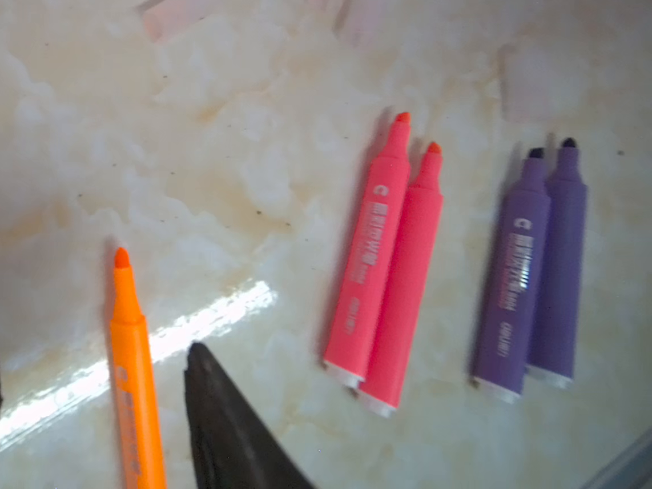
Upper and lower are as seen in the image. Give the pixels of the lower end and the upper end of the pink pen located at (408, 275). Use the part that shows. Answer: (379, 414) and (436, 142)
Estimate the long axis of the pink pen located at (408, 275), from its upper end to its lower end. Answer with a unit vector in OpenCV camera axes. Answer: (-0.28, 0.93, -0.25)
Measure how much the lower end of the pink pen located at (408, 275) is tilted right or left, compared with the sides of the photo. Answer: 12 degrees left
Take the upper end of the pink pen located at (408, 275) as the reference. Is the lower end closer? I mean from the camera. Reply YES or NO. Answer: YES
